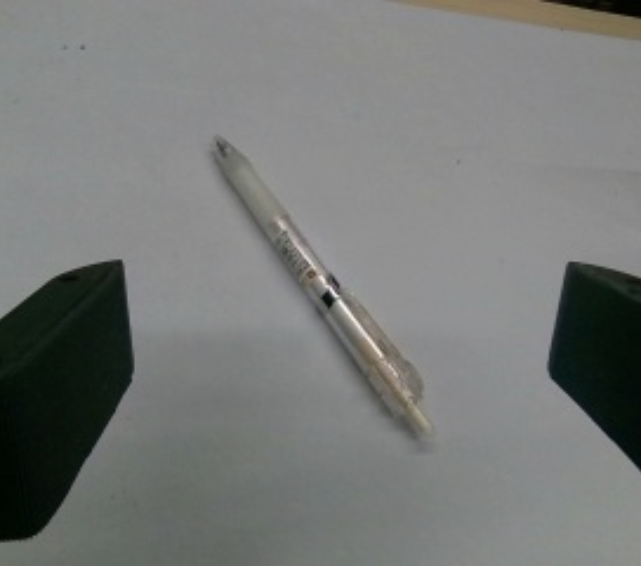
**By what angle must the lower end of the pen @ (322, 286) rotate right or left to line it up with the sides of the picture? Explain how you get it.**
Ends: lower (434, 432); upper (212, 142)
Result: turn it 37° left

